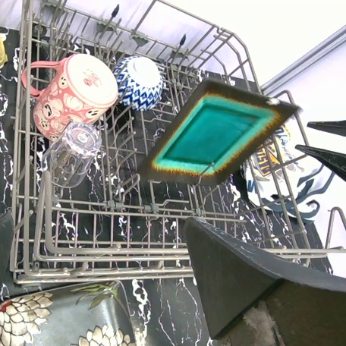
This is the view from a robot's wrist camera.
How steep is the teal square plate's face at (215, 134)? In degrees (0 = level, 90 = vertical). 76 degrees
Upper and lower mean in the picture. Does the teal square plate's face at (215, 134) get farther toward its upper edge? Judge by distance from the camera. No
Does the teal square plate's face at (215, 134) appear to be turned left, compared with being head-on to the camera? No
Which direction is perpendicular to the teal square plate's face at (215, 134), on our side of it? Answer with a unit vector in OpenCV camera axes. x=0.20, y=0.78, z=-0.59
